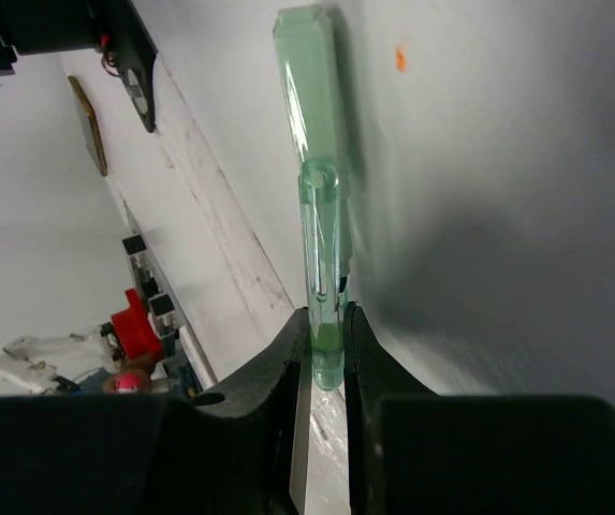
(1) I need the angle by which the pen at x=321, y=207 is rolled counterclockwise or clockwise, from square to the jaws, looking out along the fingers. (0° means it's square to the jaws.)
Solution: Counterclockwise by 2°.
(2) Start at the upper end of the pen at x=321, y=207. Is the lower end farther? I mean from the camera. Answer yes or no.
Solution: Yes.
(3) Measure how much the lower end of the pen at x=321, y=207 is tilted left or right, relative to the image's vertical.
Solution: Right by 4°.
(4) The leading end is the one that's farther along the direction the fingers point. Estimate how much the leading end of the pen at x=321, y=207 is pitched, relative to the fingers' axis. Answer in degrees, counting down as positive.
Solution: -59
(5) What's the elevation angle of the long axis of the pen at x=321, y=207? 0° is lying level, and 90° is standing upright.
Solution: 9°.
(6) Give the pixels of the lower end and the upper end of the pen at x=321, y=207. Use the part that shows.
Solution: x=333, y=389 and x=307, y=5
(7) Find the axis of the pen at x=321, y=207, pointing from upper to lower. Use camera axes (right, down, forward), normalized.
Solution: (0.08, 0.94, 0.32)
